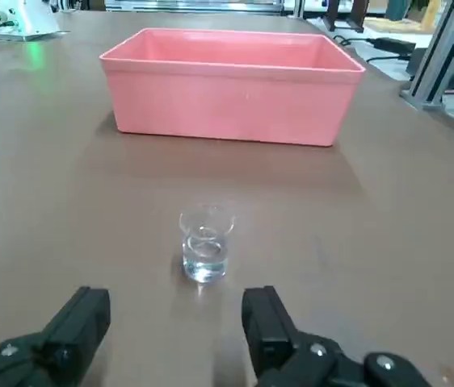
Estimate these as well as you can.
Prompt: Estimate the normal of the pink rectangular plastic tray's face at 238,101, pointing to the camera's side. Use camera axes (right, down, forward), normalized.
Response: [-0.04, 0.66, -0.75]

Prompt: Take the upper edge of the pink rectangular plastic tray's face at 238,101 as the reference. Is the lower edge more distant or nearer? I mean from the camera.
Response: More distant

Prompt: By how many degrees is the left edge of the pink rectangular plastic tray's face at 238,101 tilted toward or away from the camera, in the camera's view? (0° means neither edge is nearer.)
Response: Away by 1 deg

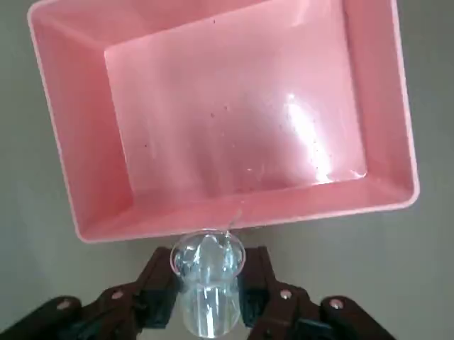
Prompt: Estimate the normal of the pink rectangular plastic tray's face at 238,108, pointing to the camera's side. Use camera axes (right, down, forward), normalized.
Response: [-0.20, 0.11, -0.97]

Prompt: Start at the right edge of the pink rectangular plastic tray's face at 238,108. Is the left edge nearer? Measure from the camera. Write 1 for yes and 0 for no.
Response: 0

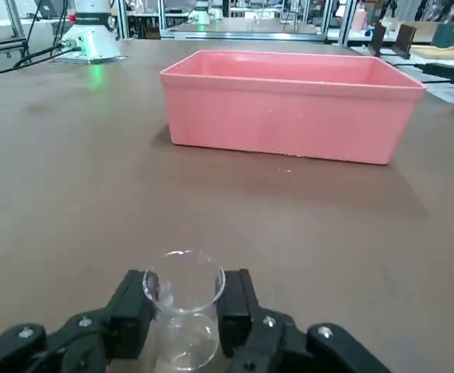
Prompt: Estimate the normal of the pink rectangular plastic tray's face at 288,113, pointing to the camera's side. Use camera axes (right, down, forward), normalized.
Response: [-0.16, 0.59, -0.79]

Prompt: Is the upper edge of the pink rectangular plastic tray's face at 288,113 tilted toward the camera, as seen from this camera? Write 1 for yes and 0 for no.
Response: 1

